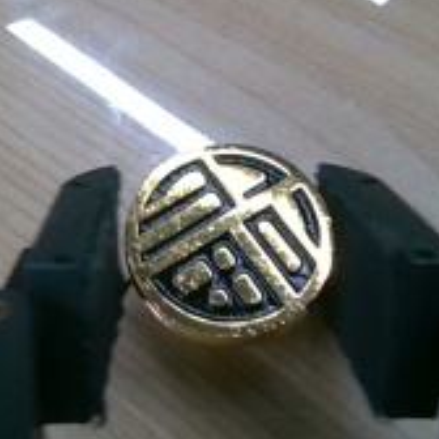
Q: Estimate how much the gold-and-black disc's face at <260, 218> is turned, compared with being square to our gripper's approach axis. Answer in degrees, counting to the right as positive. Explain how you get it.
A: Normal (right, down, forward): x=0.06, y=-0.38, z=-0.92
Fingers: x=-0.09, y=-0.39, z=0.92
Result: -3
